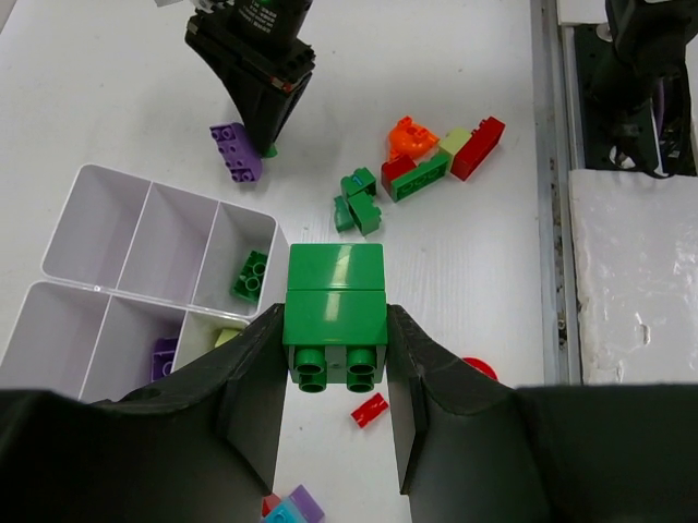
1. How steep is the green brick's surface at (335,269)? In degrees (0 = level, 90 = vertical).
16 degrees.
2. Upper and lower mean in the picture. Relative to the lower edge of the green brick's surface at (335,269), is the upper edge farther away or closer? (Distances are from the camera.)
Farther away.
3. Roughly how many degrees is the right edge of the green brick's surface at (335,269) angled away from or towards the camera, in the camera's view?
Towards by 2 degrees.
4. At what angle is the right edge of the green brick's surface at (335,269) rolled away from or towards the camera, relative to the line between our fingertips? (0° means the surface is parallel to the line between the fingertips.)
Away by 1 degree.
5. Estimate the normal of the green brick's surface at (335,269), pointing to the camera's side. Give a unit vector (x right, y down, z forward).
x=0.00, y=-0.58, z=-0.82
